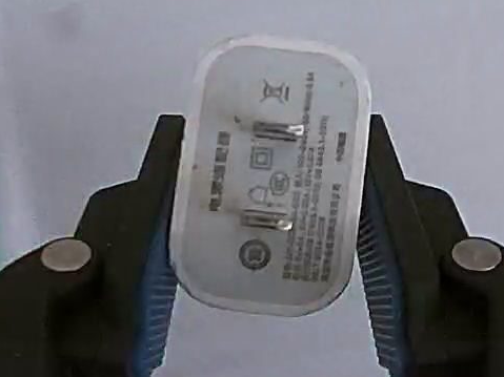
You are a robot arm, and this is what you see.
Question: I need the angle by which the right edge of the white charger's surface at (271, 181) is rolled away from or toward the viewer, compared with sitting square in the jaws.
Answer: 0°

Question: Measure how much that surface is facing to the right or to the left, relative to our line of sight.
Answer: 1° to the right

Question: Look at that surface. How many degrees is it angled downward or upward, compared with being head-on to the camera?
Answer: 4° downward

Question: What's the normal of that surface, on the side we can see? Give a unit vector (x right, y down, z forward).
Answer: (0.00, 0.08, -1.00)

